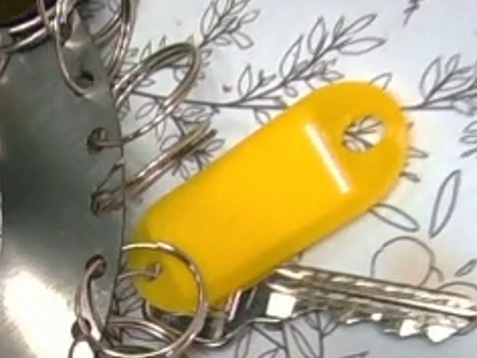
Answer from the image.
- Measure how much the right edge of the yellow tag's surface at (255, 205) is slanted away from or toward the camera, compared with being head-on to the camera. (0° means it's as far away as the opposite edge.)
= toward by 17°
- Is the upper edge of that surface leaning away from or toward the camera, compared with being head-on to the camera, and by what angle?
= away by 17°
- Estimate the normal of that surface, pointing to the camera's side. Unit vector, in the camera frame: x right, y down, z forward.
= (-0.30, -0.30, -0.91)
